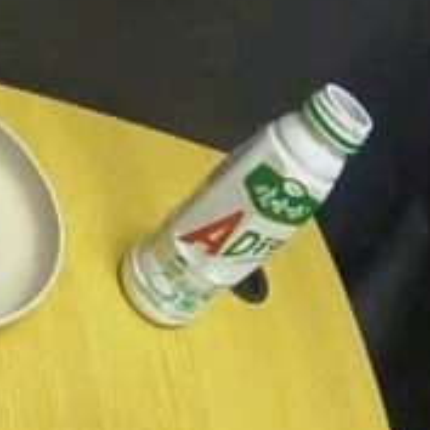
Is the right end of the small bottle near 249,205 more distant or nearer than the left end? Nearer
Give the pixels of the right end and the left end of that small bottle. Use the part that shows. 353,97 and 136,308
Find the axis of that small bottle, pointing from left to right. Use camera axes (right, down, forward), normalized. [0.66, -0.67, -0.35]
